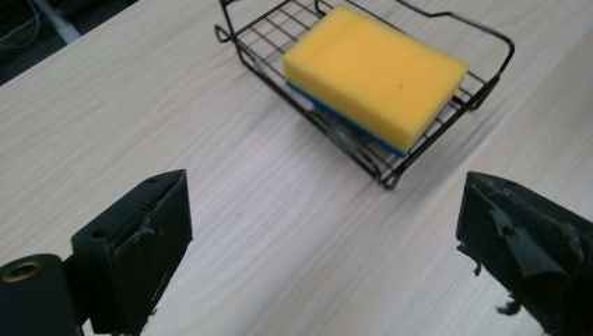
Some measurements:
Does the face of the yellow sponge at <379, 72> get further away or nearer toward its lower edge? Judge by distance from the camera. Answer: nearer
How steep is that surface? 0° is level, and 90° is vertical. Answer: 1°
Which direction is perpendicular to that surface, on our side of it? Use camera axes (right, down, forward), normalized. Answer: (-0.10, -0.42, -0.90)
